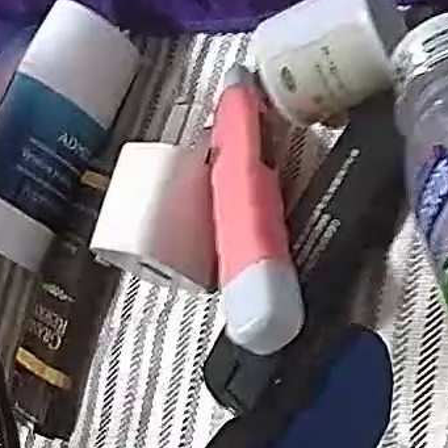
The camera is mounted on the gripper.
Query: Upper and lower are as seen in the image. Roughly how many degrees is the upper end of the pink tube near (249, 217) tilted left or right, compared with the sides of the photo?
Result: 7° left.
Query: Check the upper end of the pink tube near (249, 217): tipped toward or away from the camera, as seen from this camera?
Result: Away from the camera.
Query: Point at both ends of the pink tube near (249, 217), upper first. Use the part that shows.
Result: (237, 78) and (270, 355)
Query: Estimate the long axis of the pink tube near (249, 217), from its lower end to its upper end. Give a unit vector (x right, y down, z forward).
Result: (-0.06, -0.74, 0.67)
